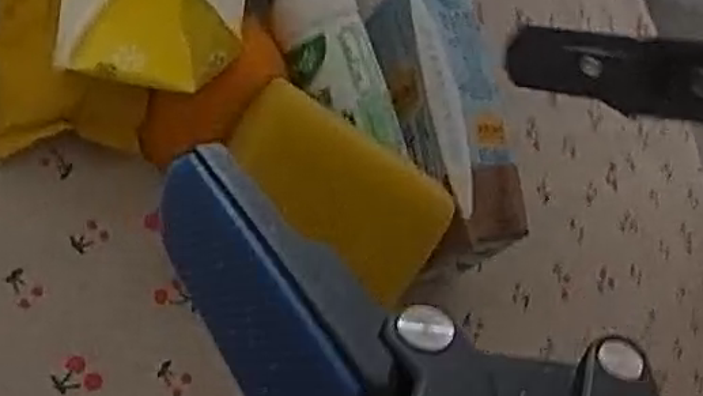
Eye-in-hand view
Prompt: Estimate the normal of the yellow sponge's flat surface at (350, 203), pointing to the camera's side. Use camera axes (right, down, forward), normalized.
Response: (0.32, 0.26, -0.91)

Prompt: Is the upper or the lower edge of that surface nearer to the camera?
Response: upper

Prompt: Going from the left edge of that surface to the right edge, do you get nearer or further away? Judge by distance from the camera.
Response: further away

